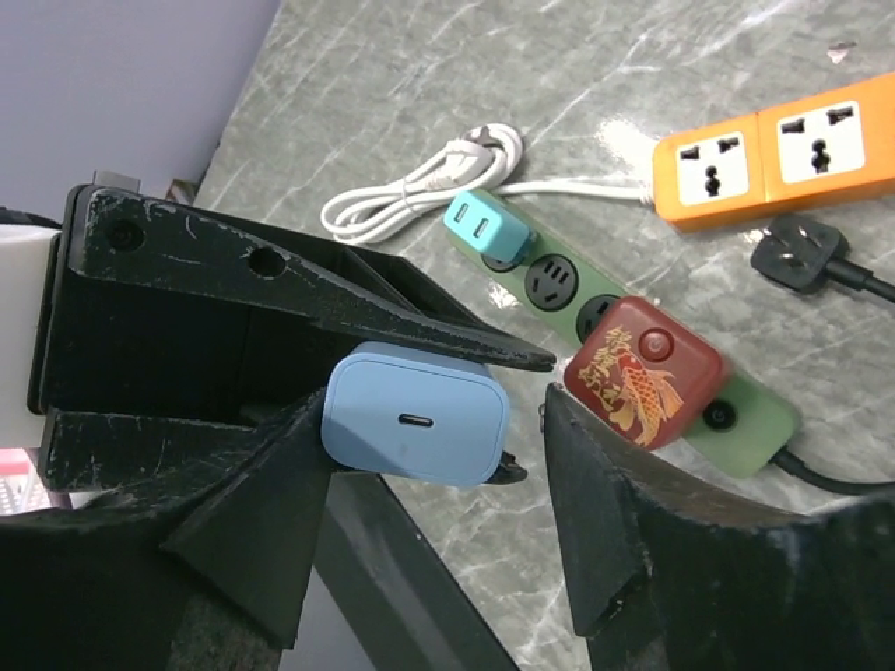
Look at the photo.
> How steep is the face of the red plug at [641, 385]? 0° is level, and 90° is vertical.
5 degrees
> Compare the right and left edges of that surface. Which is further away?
left
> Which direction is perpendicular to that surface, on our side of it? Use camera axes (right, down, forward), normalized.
x=-0.54, y=-0.09, z=-0.84
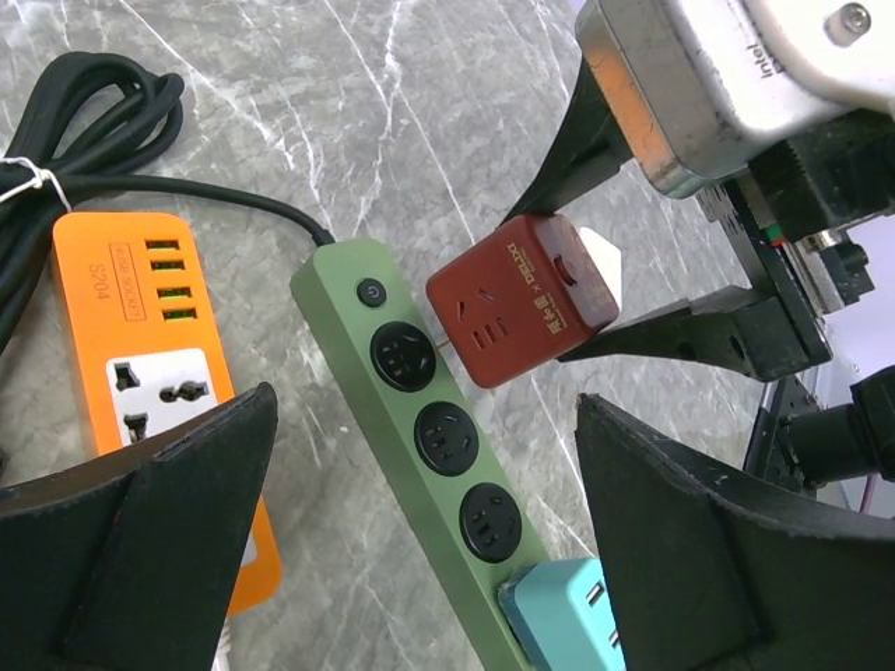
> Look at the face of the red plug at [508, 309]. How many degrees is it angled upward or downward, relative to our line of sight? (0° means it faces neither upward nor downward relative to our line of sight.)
down by 10 degrees
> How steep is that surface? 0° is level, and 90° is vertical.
75 degrees
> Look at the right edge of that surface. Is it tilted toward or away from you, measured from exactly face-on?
toward
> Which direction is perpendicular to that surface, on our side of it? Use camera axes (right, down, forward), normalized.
x=-0.51, y=0.19, z=-0.84
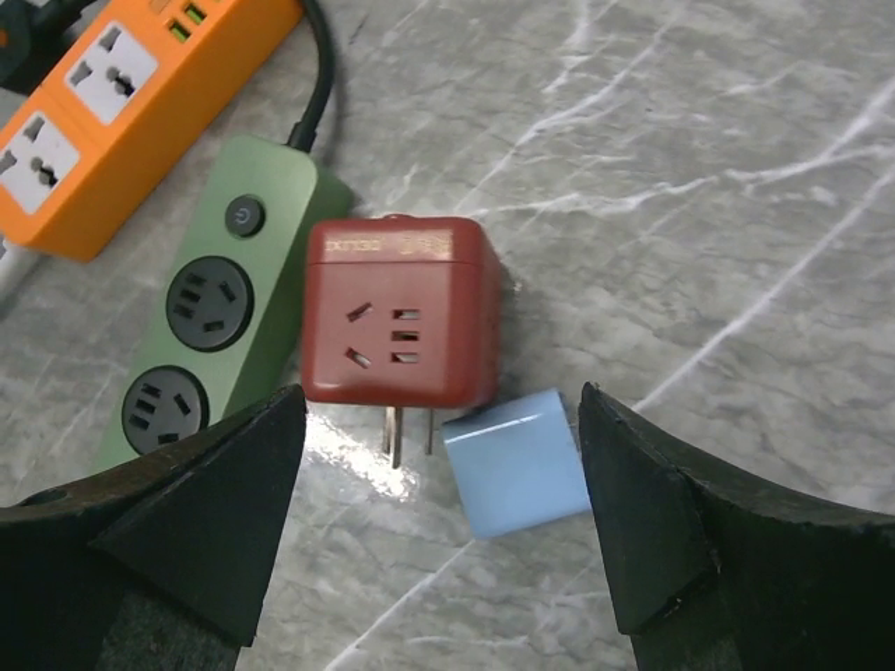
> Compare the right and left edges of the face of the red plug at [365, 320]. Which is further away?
left
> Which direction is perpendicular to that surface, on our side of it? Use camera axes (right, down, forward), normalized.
x=-0.20, y=-0.08, z=-0.98
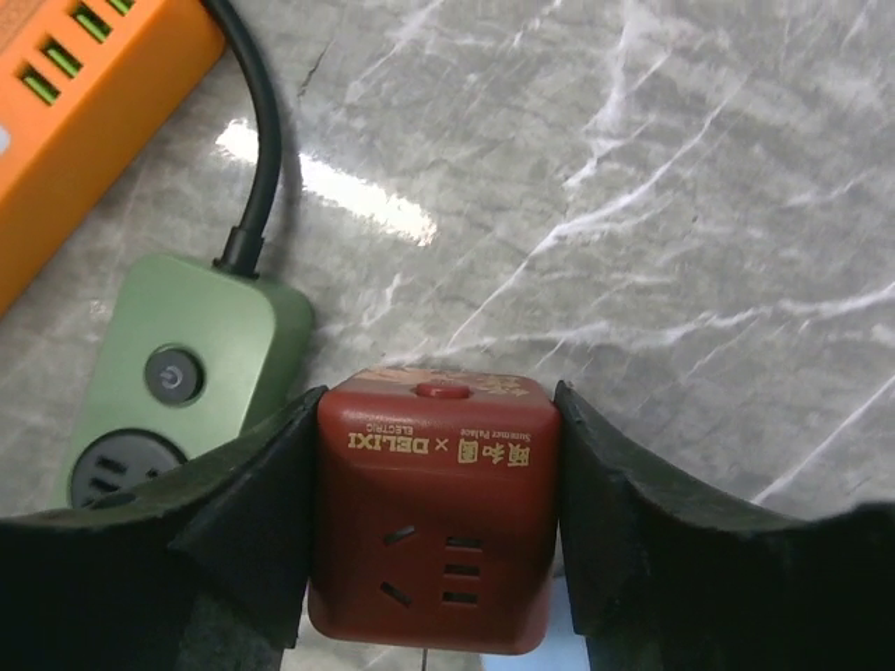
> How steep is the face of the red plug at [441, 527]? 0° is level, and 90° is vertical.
0 degrees
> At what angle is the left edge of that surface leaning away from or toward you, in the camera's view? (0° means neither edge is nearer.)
away by 4 degrees
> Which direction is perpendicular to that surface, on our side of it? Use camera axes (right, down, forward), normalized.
x=-0.05, y=0.07, z=-1.00
